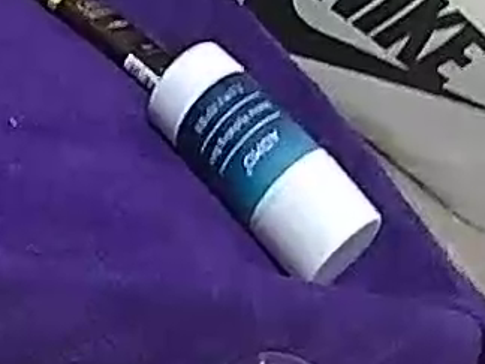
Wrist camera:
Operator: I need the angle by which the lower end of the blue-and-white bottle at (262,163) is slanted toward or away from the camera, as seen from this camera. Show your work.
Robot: Ends: lower (350,266); upper (167,67)
Axis, upper to lower (right, down, forward): x=0.66, y=0.69, z=-0.29
Result: 17° toward
